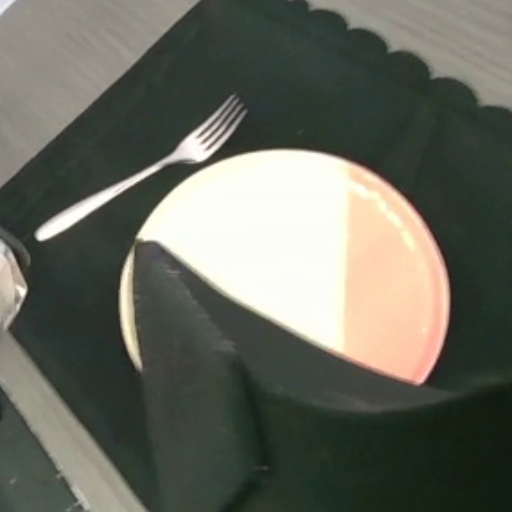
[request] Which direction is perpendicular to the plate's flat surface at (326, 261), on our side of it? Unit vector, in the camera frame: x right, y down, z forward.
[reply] x=-0.17, y=-0.33, z=-0.93
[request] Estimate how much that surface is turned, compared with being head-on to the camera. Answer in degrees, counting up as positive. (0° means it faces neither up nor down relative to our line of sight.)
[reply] 19
